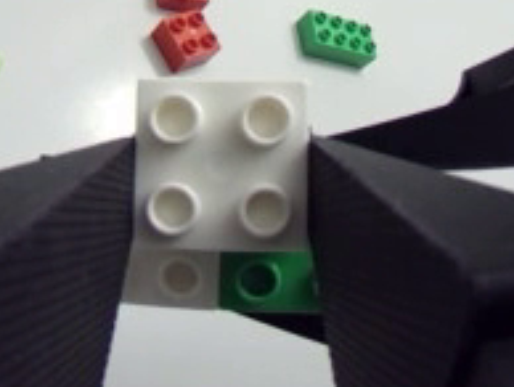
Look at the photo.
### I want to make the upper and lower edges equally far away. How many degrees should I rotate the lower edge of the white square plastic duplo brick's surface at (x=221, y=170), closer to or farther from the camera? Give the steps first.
Normal (right, down, forward): x=0.06, y=0.11, z=-0.99
Result: turn it closer to the camera by 4°

